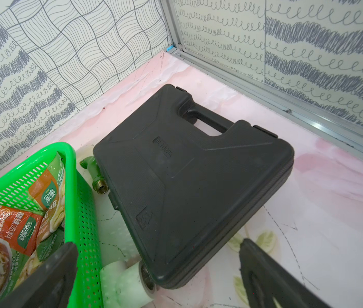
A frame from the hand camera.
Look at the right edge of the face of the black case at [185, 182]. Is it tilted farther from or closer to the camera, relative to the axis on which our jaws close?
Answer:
Closer.
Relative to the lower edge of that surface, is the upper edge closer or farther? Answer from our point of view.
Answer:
Farther.
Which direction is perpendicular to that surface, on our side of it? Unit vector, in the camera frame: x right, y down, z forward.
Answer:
[-0.27, -0.56, -0.79]
